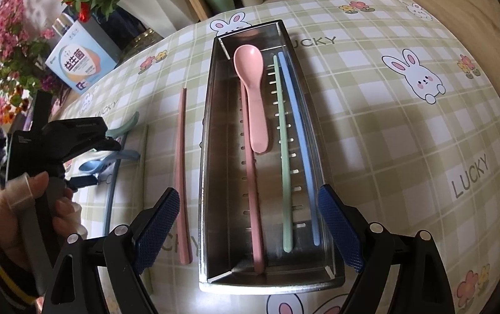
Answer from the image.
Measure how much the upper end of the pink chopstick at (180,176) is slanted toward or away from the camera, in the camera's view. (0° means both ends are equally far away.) Away from the camera by 27 degrees.
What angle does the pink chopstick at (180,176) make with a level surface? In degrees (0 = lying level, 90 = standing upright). 0 degrees.
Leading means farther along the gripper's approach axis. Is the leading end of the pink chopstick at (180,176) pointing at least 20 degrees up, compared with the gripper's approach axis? Yes.
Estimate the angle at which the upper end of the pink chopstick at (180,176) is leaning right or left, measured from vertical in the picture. Left by 1 degree.
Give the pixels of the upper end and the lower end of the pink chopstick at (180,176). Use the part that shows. (183,87) and (187,264)
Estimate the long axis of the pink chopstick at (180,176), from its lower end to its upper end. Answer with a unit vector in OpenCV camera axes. [-0.16, -0.89, 0.43]
